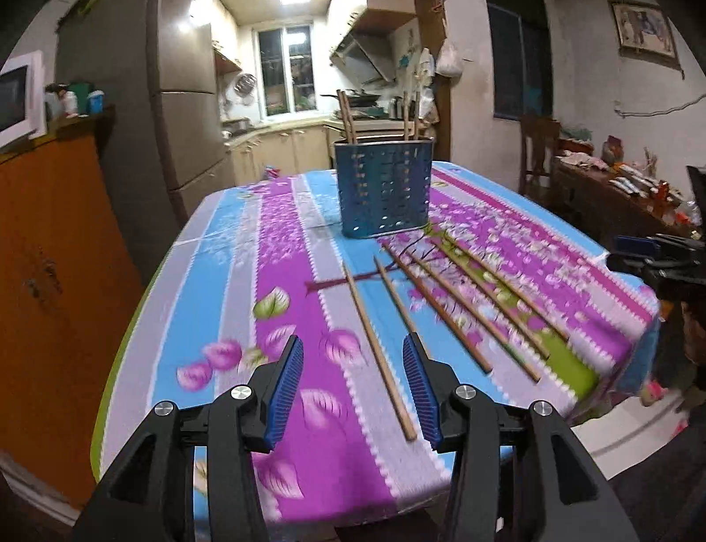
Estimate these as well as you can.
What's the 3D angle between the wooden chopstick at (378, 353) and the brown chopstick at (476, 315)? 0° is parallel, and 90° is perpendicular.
9 degrees
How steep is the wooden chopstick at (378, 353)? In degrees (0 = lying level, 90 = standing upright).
0 degrees
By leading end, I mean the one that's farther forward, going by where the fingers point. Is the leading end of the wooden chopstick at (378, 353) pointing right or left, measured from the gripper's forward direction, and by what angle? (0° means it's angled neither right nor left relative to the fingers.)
14 degrees left
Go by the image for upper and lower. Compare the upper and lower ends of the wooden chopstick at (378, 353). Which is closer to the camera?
lower
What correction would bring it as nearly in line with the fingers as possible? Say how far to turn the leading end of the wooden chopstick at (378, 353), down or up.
turn it 19 degrees down
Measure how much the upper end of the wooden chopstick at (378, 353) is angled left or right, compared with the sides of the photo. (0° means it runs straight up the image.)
21 degrees left
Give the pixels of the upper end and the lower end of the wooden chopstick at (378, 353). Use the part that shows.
(343, 264) and (412, 440)
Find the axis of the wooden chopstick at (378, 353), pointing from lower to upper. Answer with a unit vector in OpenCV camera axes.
x=-0.23, y=-0.55, z=0.80
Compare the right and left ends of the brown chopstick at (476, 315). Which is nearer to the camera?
right
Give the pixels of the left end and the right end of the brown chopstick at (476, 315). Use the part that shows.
(409, 252) and (539, 380)
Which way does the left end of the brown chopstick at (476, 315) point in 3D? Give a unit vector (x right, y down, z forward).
x=-0.38, y=-0.52, z=0.76
